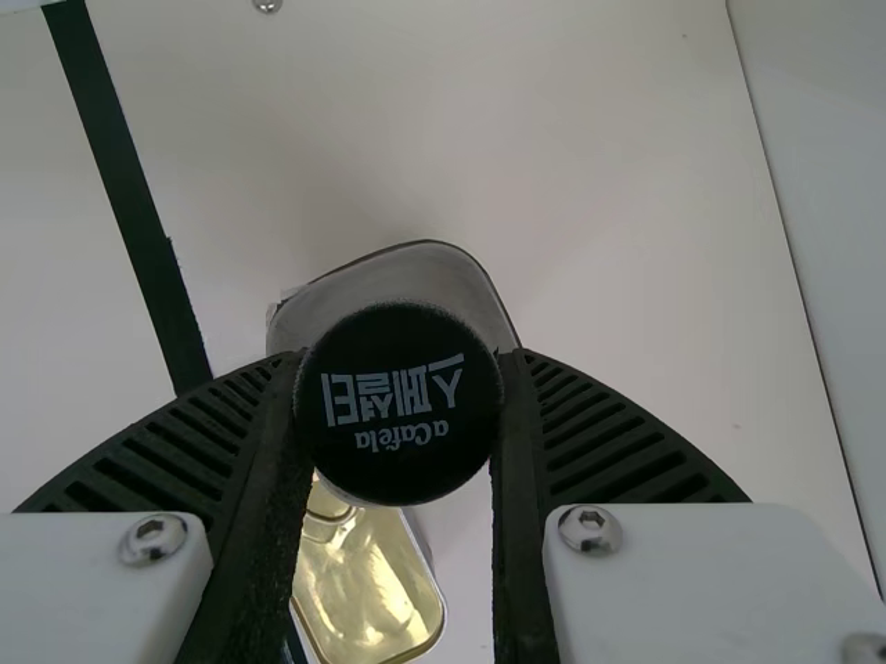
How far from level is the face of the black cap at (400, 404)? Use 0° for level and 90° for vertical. 5 degrees.
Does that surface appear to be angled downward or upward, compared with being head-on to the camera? Down.
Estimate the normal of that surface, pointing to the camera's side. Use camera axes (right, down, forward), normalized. x=0.06, y=0.09, z=-0.99
